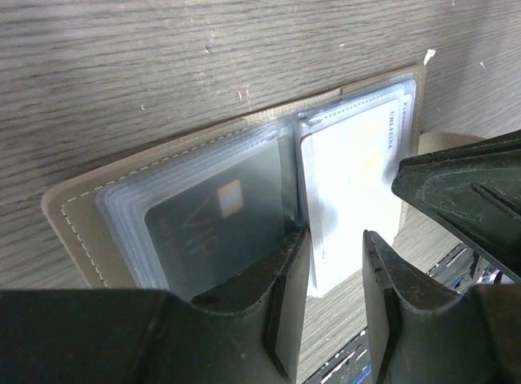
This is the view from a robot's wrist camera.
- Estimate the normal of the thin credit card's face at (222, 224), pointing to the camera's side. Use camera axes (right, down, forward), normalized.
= x=0.55, y=0.40, z=-0.73
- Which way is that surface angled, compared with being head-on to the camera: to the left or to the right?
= To the right.
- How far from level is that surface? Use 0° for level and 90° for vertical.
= 1°.
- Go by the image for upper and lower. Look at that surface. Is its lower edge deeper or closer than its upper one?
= Deeper.
